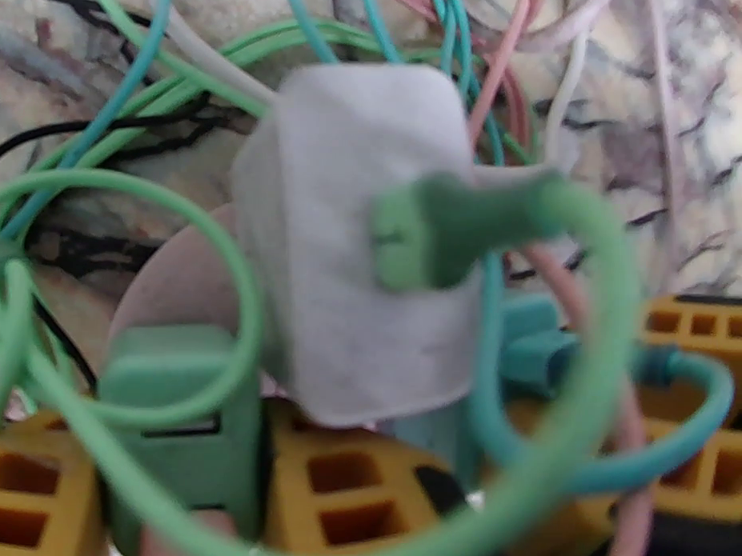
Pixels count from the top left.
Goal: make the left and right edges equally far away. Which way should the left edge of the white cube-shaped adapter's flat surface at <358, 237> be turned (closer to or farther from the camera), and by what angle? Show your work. Normal (right, down, forward): [0.38, 0.00, -0.92]
Result: turn it farther from the camera by 21°
